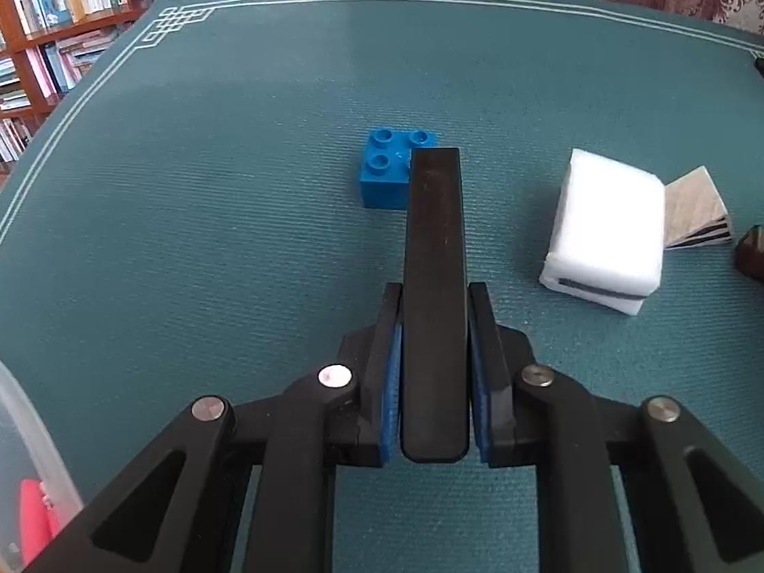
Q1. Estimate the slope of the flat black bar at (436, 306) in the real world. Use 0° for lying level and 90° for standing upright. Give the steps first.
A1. Ends: upper (436, 147); lower (435, 463)
Axis, lower to upper (right, down, forward): (0.07, -0.91, 0.42)
Up: (-0.06, -0.47, -0.88)
Result: 3°

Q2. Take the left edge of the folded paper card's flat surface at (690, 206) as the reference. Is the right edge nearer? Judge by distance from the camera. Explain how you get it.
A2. Normal (right, down, forward): (-0.75, -0.25, -0.62)
Result: yes

